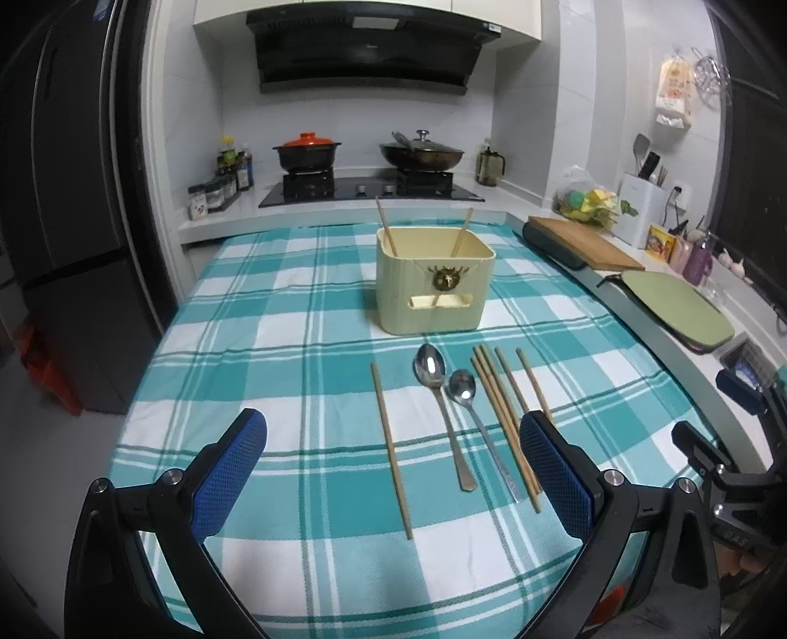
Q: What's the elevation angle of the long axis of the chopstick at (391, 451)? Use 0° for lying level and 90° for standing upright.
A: 1 degree
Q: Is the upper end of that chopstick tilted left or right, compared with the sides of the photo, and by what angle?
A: 12 degrees left
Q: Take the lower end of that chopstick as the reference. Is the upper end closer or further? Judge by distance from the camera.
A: further
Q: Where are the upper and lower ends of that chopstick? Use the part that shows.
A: (373, 361) and (410, 539)
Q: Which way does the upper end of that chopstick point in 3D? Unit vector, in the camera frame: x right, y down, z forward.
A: (-0.18, -0.57, 0.80)
